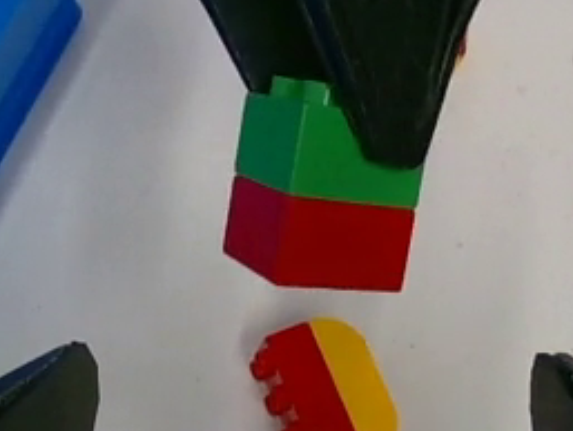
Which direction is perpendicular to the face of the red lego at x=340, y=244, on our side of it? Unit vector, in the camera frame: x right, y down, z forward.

x=0.29, y=0.20, z=-0.94

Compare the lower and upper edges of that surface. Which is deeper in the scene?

the lower edge

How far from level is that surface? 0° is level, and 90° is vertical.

35°

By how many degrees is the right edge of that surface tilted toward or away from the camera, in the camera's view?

away from the camera by 21°

